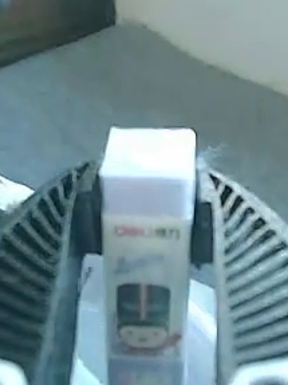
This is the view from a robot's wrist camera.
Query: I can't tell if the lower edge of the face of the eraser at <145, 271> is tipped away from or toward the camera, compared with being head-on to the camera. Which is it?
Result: away
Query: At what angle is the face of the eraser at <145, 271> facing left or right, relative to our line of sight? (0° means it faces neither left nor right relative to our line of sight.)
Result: 10° left
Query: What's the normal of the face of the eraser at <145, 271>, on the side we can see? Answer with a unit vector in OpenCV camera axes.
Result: (-0.13, 0.55, -0.82)
